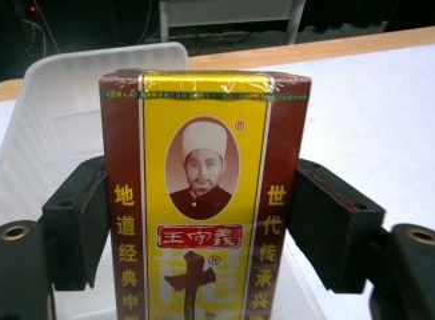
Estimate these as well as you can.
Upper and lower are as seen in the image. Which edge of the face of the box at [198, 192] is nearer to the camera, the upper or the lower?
upper

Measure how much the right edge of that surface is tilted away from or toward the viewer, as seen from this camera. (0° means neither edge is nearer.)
6° away

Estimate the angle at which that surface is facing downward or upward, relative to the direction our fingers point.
0°

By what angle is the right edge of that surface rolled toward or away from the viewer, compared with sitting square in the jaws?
0°

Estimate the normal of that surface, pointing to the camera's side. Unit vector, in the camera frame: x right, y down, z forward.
(0.16, 0.31, -0.94)

